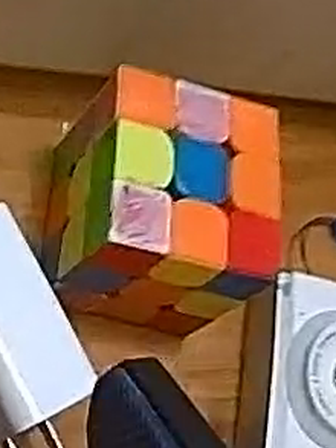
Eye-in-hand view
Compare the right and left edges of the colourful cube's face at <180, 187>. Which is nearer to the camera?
left
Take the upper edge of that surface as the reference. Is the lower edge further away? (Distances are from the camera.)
no
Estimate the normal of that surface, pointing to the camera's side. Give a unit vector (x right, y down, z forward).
(0.45, -0.35, -0.82)
